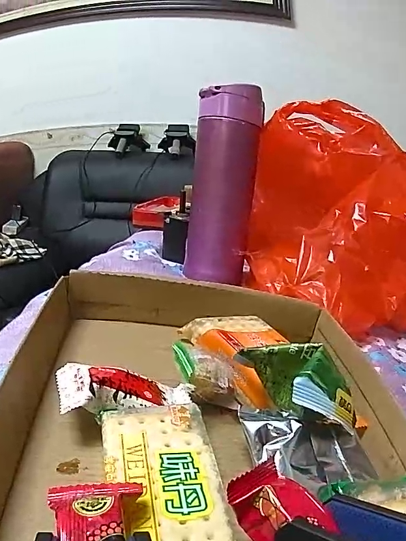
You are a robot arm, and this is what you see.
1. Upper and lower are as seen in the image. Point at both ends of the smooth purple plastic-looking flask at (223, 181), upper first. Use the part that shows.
(229, 81) and (213, 282)
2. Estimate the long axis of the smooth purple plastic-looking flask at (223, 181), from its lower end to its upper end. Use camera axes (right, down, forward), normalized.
[0.13, -0.98, -0.16]
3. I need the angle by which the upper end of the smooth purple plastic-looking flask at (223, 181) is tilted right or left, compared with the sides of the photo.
right by 5°
